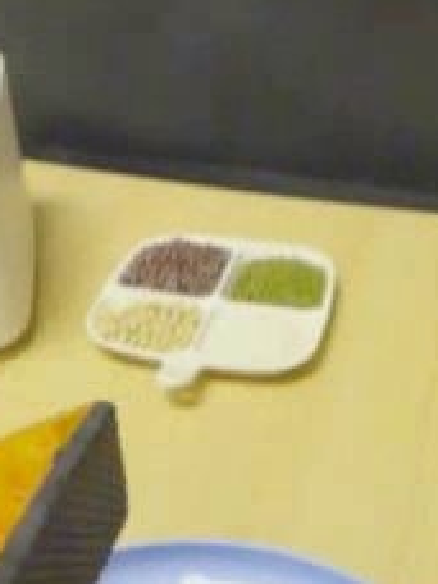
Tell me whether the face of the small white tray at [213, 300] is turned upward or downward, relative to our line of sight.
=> Up.
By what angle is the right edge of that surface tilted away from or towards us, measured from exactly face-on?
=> 3 degrees towards.
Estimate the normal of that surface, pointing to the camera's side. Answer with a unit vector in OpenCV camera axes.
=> (-0.03, -0.78, -0.62)
